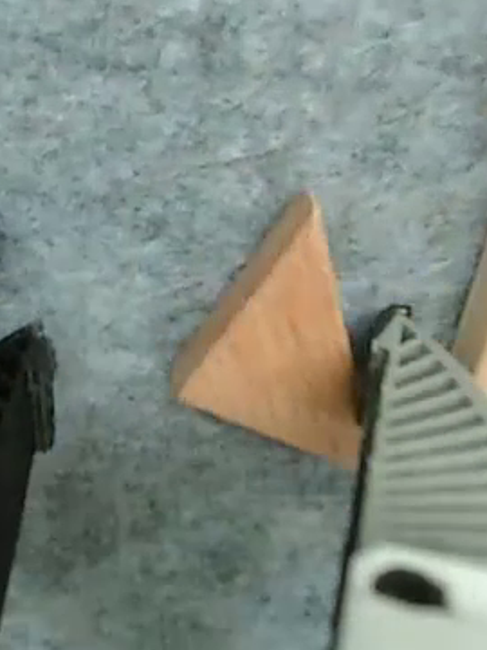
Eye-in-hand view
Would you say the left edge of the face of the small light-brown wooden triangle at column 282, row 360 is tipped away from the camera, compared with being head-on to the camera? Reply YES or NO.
NO
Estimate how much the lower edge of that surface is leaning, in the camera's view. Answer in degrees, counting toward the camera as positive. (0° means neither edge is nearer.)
-38
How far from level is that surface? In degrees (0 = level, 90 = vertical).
1°
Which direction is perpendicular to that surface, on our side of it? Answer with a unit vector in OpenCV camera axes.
[0.14, 0.57, -0.81]
